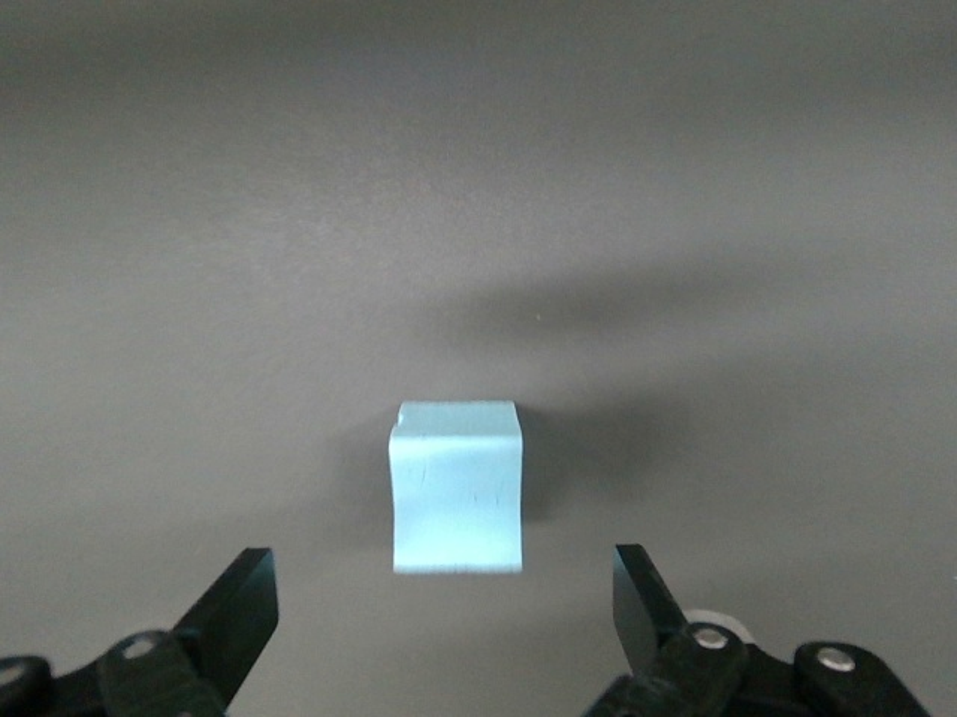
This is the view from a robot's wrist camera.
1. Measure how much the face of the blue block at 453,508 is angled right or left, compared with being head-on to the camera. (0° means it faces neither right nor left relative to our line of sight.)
left by 6 degrees
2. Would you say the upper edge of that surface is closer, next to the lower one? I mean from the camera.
yes
